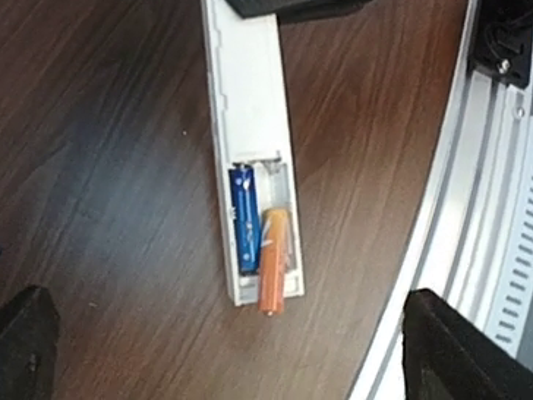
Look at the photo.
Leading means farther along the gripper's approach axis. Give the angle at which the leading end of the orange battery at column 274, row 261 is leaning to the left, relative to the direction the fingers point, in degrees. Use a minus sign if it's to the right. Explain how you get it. Ends: upper column 278, row 208; lower column 269, row 314
Axis, lower to upper (right, down, forward): (0.07, -0.96, 0.27)
Fingers: (-0.06, -0.64, 0.76)
Result: -7
